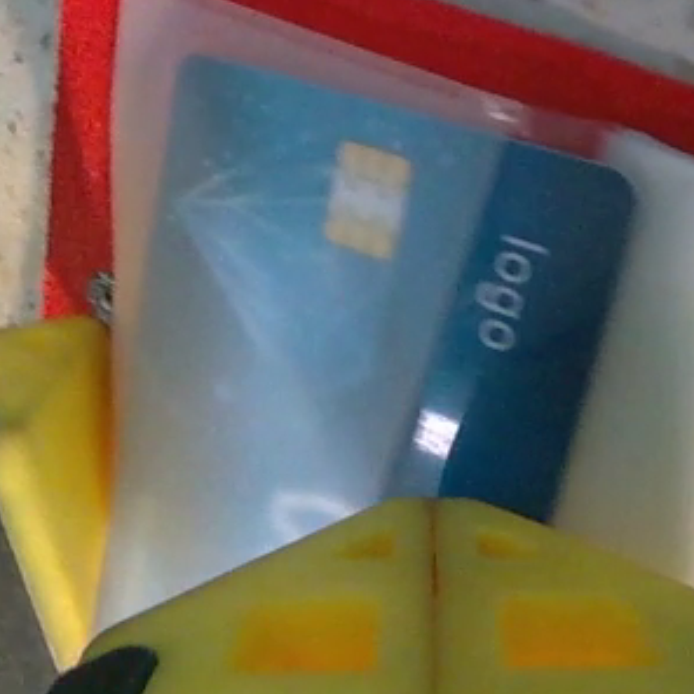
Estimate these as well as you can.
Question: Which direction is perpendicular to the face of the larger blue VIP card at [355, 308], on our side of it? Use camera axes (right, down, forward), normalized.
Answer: (-0.56, 0.19, -0.81)

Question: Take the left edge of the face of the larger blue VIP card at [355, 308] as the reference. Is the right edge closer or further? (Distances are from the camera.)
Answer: closer

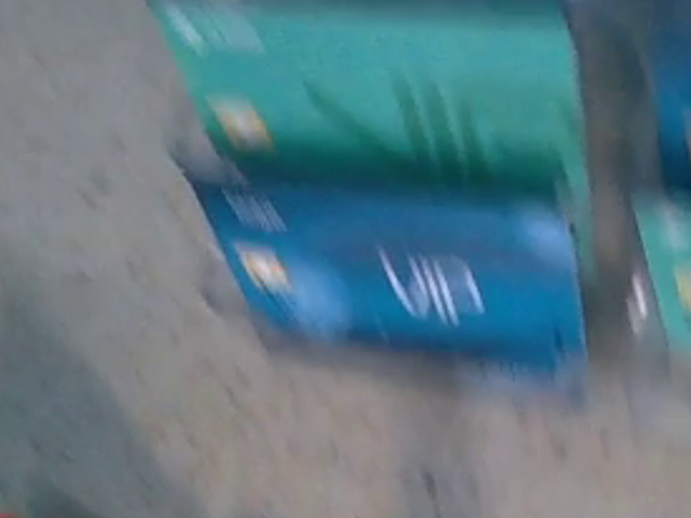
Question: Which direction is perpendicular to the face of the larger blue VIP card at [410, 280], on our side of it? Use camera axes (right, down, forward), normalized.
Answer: (-0.45, 0.64, -0.63)

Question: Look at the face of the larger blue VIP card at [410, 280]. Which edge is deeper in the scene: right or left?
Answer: left

